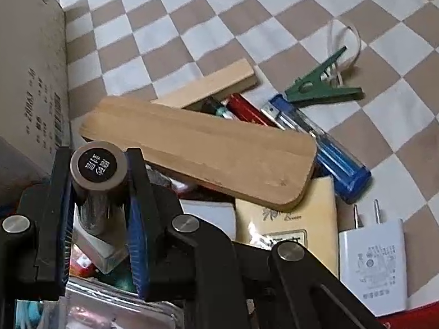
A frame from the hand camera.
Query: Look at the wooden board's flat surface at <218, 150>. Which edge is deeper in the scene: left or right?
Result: left
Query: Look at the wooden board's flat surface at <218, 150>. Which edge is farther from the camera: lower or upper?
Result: upper
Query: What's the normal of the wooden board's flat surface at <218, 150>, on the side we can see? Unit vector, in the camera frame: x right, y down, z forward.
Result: [-0.27, -0.51, -0.82]
